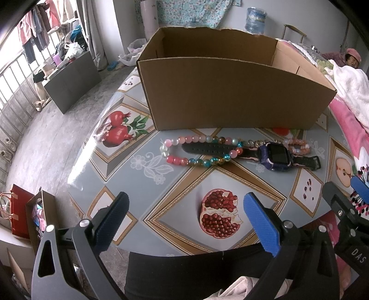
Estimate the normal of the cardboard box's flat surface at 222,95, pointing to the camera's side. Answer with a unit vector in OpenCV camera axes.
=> (0.02, 0.88, -0.47)
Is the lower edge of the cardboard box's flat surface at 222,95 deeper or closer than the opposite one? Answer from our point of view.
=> Deeper.
